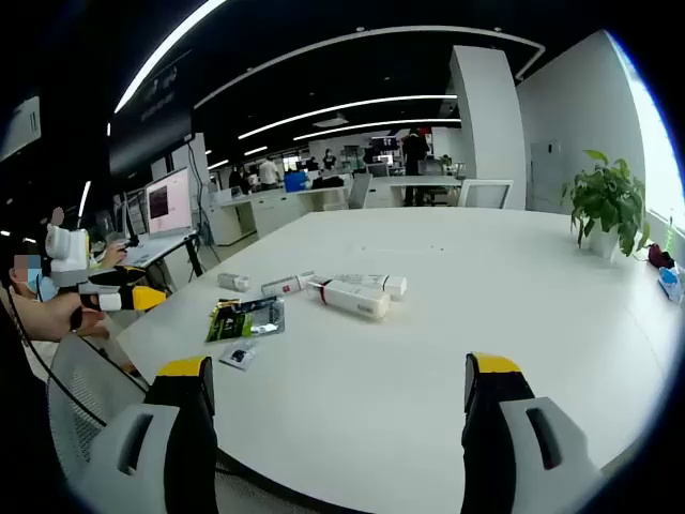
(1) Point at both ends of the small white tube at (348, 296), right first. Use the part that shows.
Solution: (388, 308) and (307, 284)
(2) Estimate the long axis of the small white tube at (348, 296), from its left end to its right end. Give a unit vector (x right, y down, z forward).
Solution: x=0.77, y=0.13, z=-0.62
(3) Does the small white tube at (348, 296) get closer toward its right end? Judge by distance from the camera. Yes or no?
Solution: Yes
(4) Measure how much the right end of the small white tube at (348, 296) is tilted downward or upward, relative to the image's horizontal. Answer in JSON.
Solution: {"direction": "down", "degrees": 16}
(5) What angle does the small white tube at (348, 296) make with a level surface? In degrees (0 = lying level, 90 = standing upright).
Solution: 1°
